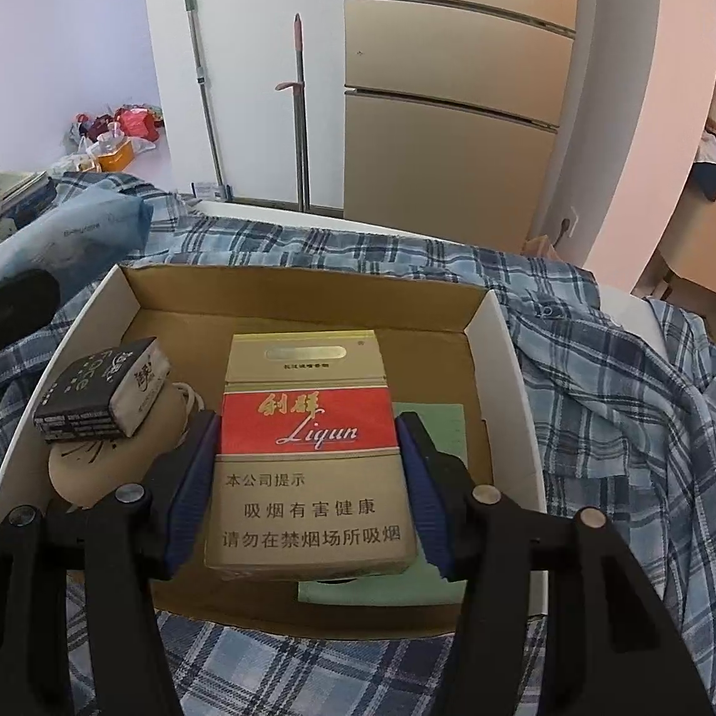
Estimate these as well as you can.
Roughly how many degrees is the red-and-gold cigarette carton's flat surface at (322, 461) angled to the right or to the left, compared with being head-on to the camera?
0 deg.
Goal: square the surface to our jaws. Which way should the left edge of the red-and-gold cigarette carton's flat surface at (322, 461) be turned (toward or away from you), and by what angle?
Turn it 2 deg toward me.
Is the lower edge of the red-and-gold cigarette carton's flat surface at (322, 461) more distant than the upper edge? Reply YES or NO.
NO
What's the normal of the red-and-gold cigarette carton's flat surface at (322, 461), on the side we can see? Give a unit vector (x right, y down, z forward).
(0.07, -0.64, -0.76)
